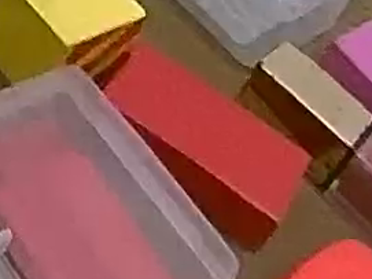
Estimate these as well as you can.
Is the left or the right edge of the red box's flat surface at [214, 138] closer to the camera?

left

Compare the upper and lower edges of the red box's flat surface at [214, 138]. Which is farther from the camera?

upper

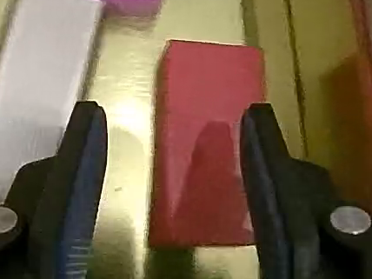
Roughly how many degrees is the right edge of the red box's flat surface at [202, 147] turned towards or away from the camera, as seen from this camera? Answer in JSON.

{"direction": "away", "degrees": 7}

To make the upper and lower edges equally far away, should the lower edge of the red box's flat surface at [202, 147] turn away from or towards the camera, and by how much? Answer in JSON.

{"turn": "away", "degrees": 11}

